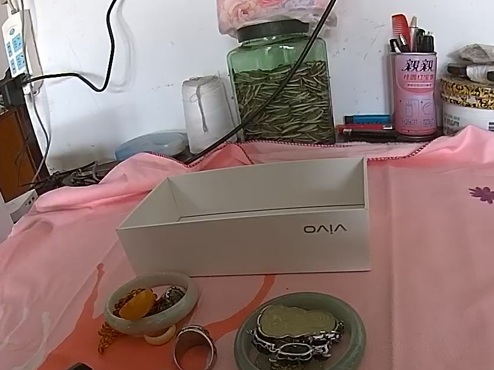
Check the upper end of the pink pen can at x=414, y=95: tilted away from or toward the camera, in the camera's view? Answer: Toward the camera
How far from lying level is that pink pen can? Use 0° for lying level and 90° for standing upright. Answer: 88°
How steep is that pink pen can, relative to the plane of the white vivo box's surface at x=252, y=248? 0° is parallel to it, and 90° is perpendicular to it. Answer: 2°
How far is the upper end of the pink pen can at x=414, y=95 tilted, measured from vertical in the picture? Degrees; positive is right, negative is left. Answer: -3
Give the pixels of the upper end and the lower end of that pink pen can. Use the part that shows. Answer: x=412, y=52 and x=416, y=139
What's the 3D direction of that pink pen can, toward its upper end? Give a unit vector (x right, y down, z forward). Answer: [-0.24, -0.89, -0.38]
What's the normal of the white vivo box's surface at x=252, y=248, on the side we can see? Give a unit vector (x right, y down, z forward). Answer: [-0.25, 0.41, -0.88]
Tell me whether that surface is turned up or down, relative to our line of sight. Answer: Down
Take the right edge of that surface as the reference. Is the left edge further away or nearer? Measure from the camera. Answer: Further away
